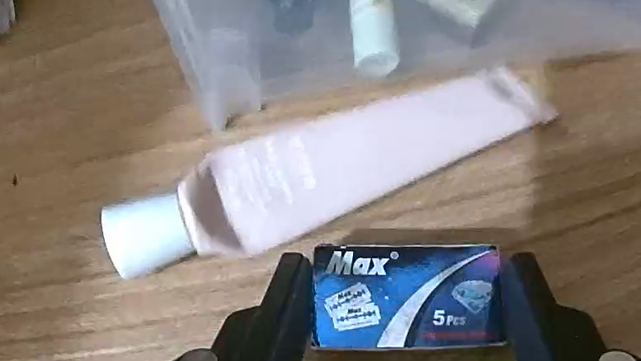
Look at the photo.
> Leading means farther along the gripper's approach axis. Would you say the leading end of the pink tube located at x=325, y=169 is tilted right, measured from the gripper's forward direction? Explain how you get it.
Ends: right x=544, y=84; left x=109, y=253
Axis, left to right (right, down, forward): (0.91, -0.36, 0.19)
Fingers: (0.15, -0.34, 0.93)
Result: yes
